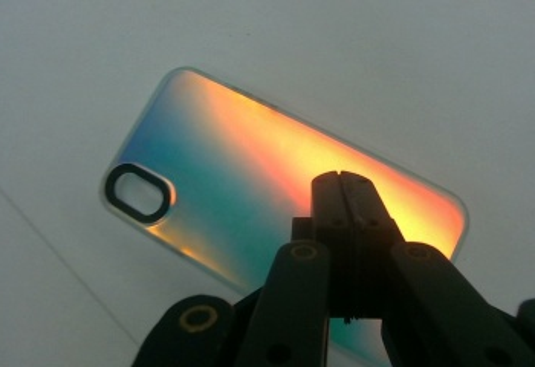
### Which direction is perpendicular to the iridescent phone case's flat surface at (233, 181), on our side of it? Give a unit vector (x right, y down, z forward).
[-0.20, -0.20, -0.96]

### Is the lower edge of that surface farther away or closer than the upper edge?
closer

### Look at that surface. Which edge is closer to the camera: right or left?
right

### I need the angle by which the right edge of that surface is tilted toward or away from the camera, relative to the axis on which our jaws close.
5° toward

